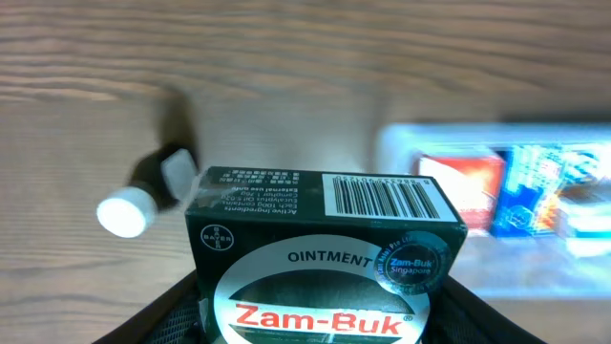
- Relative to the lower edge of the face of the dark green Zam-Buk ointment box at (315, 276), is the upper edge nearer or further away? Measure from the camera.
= nearer
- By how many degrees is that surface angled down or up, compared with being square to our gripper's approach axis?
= 0°
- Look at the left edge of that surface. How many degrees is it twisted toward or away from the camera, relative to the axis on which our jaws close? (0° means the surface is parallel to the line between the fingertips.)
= 1° away from the camera
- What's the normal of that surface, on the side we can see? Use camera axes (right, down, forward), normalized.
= (-0.03, 0.43, -0.90)
